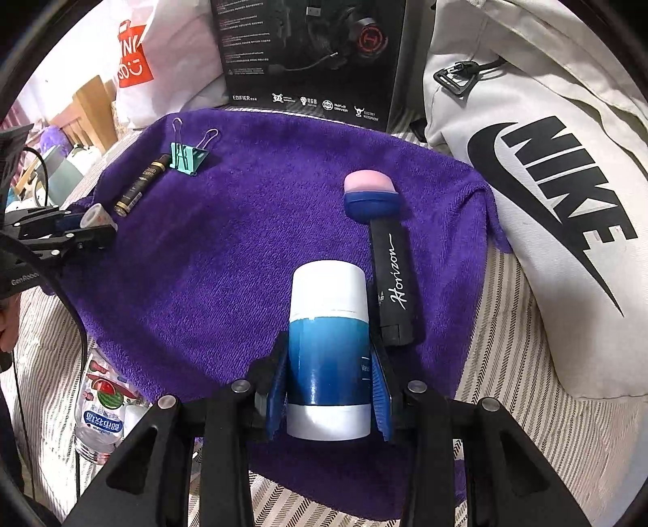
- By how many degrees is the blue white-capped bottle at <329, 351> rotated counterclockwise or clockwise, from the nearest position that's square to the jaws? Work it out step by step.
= Ends: upper <327, 260>; lower <331, 440>
Axis, lower to upper (right, down, forward): x=-0.01, y=-0.86, z=0.51
Fingers: x=0.02, y=-0.21, z=0.98
Result: Counterclockwise by 2 degrees
